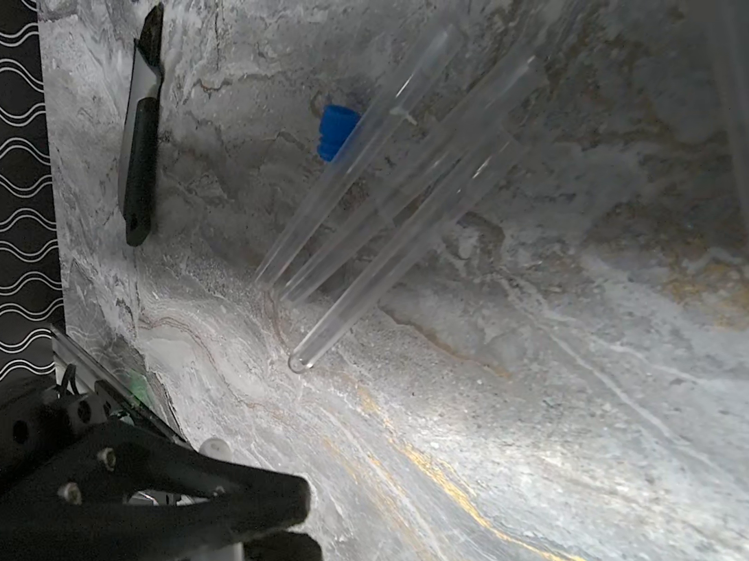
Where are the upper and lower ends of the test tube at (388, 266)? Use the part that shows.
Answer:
(510, 135) and (291, 369)
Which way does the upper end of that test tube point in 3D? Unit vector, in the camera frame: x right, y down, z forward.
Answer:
(0.61, -0.62, -0.49)
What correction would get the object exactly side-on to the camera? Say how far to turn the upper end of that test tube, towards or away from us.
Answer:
Turn it away from us by 30°.
